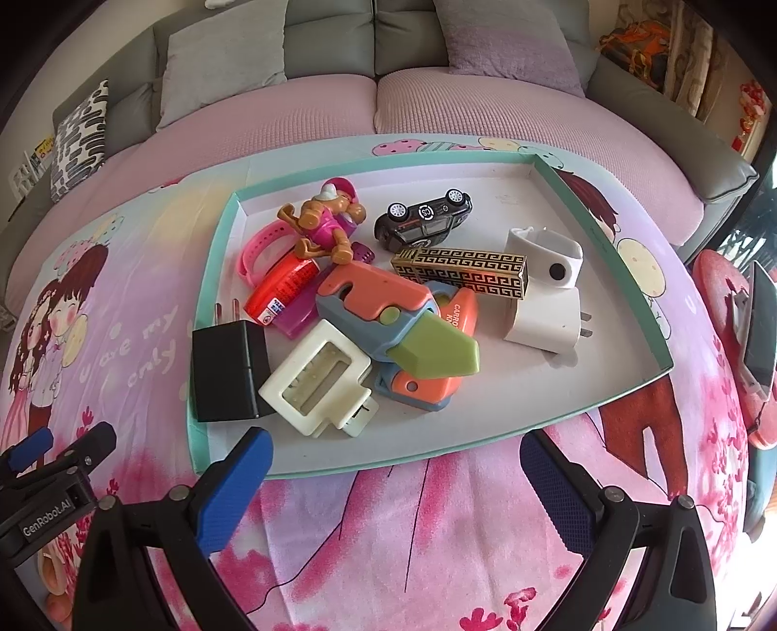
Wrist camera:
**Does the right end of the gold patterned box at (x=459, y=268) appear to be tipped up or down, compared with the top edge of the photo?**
Down

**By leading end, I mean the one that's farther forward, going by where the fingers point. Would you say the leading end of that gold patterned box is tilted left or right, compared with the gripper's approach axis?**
Left

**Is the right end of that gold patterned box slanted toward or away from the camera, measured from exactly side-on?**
Toward

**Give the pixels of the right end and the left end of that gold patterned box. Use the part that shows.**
(x=527, y=280) and (x=391, y=260)

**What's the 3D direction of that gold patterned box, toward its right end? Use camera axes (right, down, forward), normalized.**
x=0.81, y=0.19, z=-0.55

